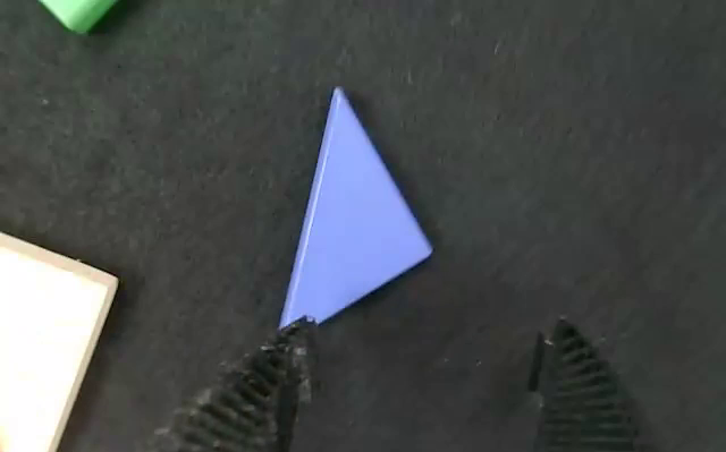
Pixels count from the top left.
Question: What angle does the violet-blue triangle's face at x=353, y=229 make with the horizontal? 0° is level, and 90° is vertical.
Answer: 3°.

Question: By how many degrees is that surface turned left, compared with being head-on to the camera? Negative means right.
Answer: -9

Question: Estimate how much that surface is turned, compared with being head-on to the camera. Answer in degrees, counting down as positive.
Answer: 9

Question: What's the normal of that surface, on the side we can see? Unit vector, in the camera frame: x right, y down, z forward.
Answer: [0.17, 0.16, -0.97]

